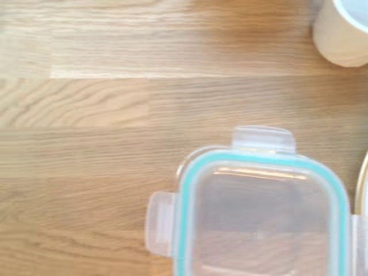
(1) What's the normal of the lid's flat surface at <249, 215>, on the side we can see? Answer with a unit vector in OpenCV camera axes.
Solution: x=-0.06, y=-0.12, z=-0.99
